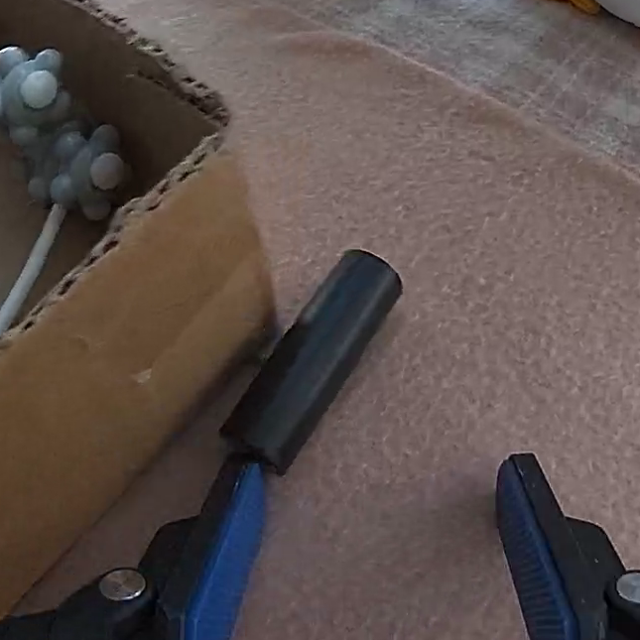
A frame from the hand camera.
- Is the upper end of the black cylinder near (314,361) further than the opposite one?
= yes
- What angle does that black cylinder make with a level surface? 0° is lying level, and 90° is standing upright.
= 1°
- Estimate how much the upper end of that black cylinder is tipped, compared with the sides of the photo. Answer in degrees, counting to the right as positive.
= 36
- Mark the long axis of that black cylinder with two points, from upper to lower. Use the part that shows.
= (385,262) and (243,460)
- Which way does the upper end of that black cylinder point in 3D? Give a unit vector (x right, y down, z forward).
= (0.55, -0.75, 0.38)
